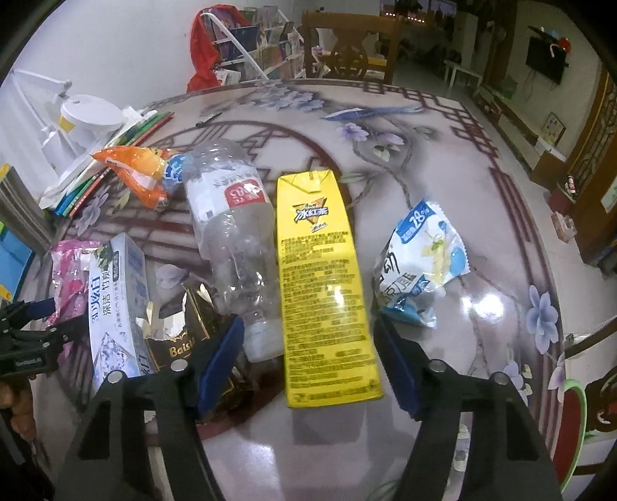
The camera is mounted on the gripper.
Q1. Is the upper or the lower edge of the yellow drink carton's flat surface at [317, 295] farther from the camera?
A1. Upper.

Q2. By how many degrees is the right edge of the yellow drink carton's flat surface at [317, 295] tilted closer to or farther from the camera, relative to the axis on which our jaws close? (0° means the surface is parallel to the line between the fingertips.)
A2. Closer by 6°.

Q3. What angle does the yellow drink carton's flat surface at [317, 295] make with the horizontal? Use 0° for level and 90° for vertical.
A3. 3°.

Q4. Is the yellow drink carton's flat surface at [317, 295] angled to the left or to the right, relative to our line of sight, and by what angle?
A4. Left by 5°.

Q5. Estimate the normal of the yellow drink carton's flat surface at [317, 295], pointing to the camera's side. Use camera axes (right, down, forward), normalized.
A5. [-0.11, -0.56, -0.82]

